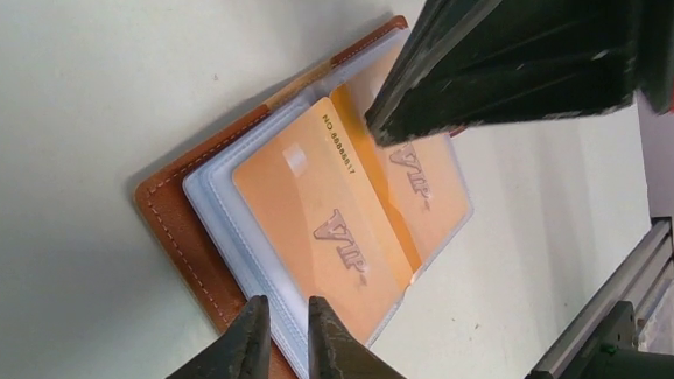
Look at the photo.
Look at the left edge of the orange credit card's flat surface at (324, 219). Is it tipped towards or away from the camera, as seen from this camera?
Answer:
towards
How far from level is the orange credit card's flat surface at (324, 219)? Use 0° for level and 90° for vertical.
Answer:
2°
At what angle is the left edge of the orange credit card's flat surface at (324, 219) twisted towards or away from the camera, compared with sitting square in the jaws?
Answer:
41° towards
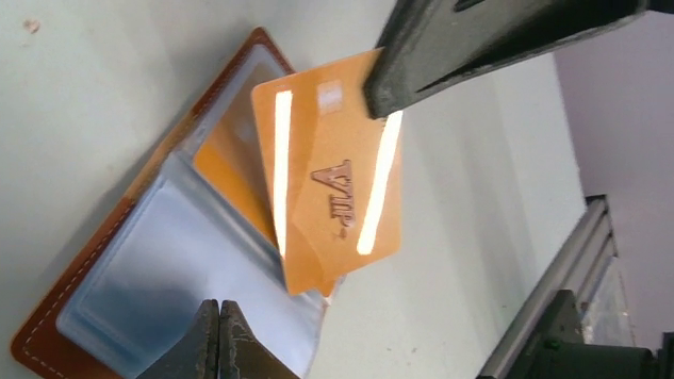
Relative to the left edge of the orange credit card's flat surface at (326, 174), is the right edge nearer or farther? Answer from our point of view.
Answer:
farther
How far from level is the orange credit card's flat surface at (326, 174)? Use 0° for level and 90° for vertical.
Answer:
36°
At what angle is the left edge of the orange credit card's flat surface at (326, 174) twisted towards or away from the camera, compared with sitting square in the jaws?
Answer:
18° towards
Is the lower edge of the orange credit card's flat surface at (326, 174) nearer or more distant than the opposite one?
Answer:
more distant
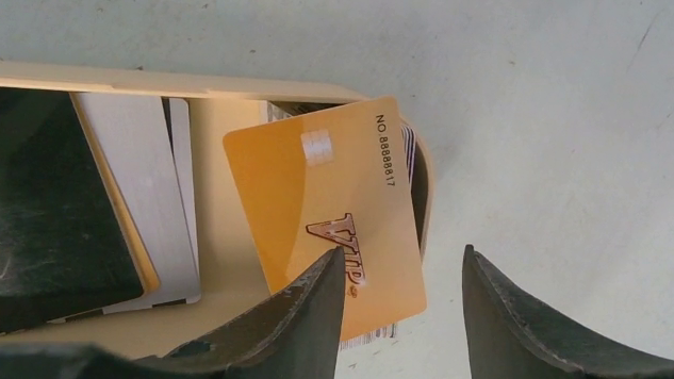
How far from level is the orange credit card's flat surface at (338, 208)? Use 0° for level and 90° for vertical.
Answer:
5°
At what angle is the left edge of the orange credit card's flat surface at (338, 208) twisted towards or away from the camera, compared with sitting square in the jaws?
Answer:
18° towards
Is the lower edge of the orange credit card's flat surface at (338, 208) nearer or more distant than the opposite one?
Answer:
more distant
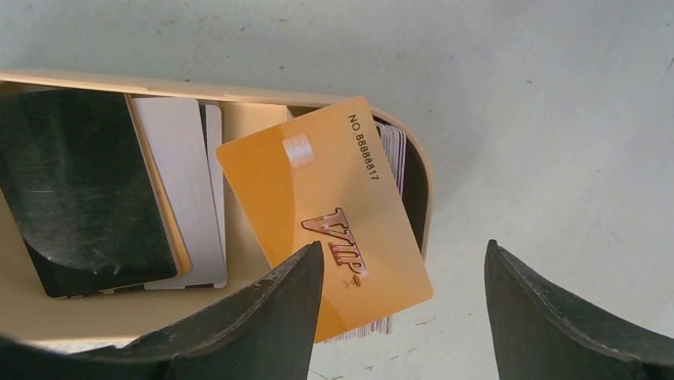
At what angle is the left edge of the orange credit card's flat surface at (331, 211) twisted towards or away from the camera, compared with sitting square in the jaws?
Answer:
11° towards
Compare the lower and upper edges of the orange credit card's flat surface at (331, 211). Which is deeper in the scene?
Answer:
lower
